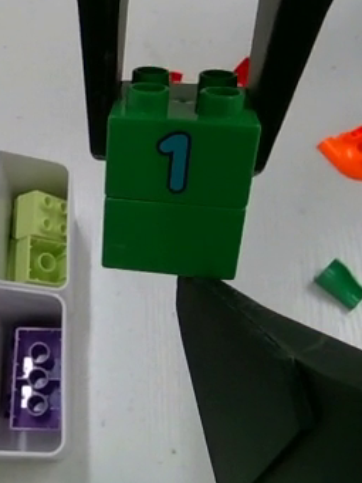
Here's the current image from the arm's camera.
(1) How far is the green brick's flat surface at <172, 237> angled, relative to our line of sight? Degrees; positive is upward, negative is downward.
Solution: -29
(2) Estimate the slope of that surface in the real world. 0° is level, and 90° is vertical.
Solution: 54 degrees
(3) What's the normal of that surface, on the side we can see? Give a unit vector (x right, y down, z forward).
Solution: [0.00, 0.49, -0.87]
